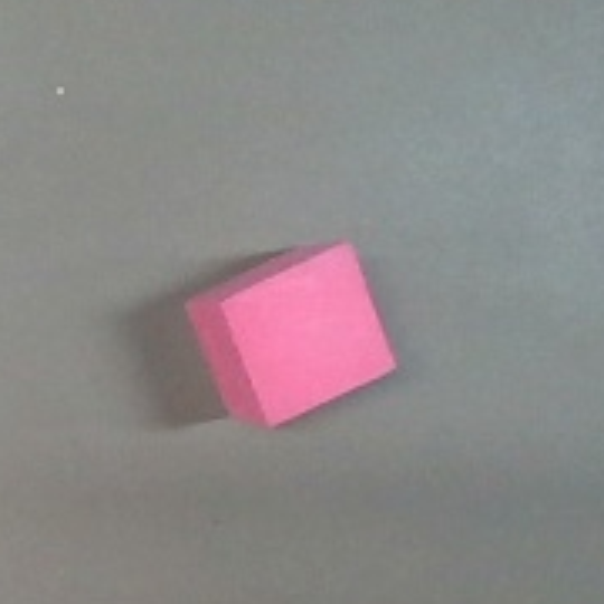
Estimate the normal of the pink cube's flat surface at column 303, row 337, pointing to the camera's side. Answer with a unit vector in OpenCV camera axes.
x=0.30, y=-0.03, z=-0.95
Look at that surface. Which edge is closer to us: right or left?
left
